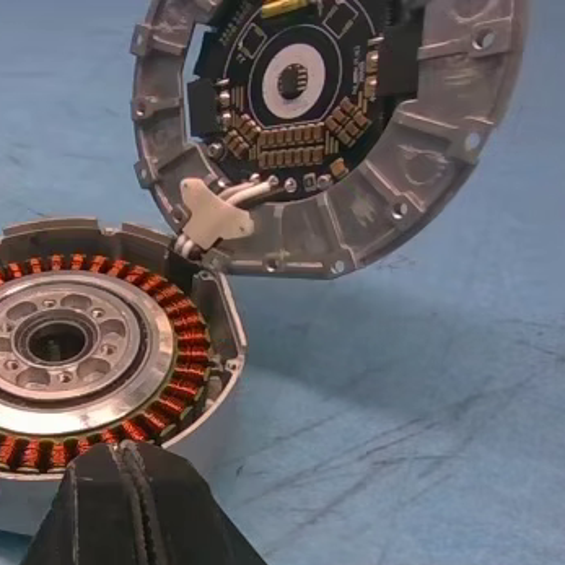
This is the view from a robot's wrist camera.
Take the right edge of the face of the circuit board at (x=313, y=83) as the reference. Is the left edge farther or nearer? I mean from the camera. Farther
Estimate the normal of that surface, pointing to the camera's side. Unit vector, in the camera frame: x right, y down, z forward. [-0.47, 0.06, -0.88]
